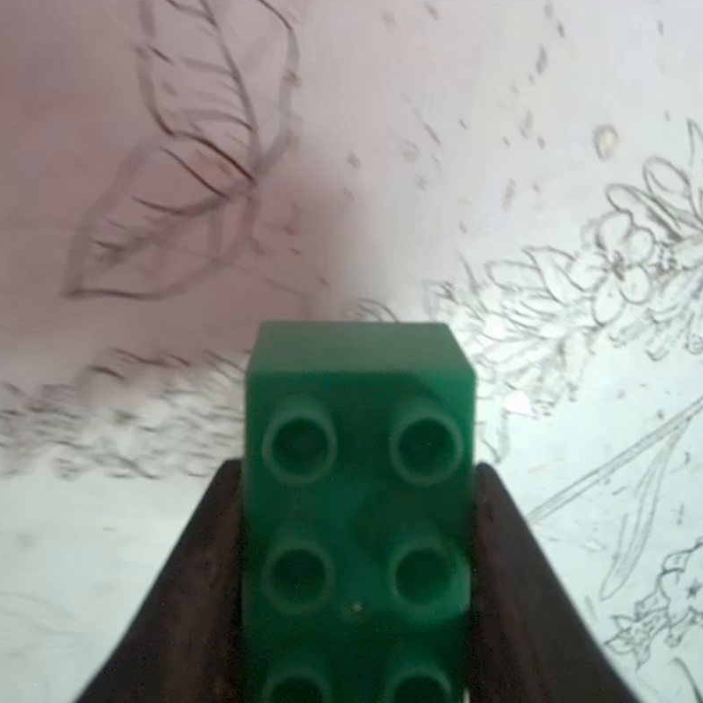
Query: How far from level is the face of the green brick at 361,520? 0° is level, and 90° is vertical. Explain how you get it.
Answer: Normal (right, down, forward): (0.00, 0.28, -0.96)
Up: (0.15, 0.44, -0.88)
Result: 14°.
